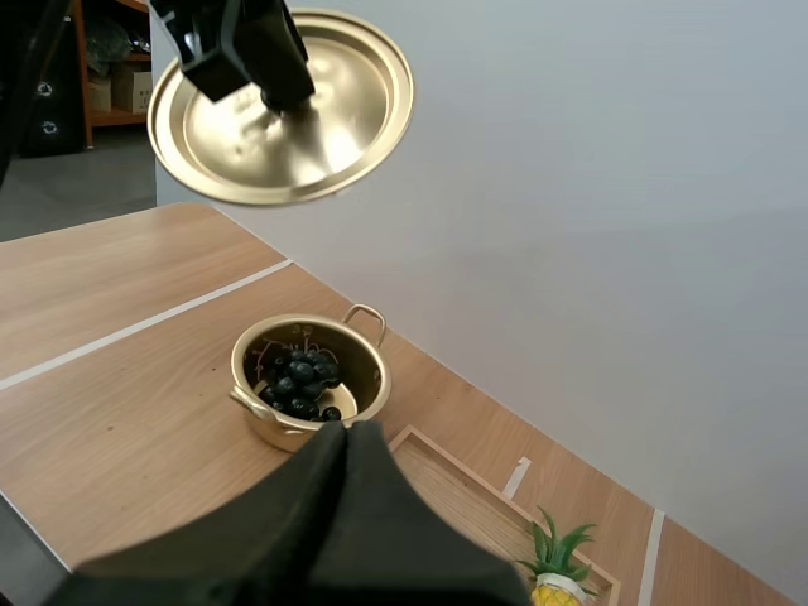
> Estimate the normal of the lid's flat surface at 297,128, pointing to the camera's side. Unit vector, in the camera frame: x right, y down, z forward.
(-0.03, -0.38, -0.92)
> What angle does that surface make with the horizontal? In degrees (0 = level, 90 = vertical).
36 degrees
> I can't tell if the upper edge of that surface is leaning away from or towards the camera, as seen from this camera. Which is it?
away
